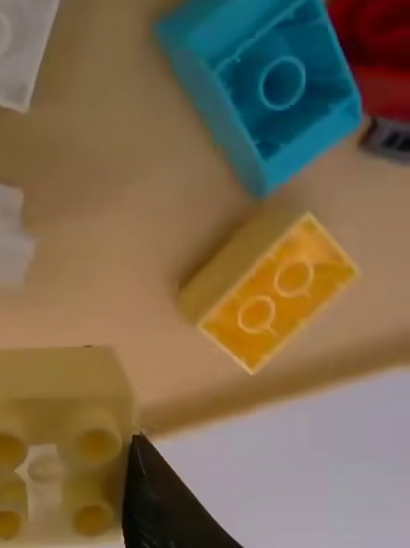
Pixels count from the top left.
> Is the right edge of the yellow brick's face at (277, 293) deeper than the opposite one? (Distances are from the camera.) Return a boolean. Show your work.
Normal (right, down, forward): (0.41, 0.30, -0.86)
Result: true
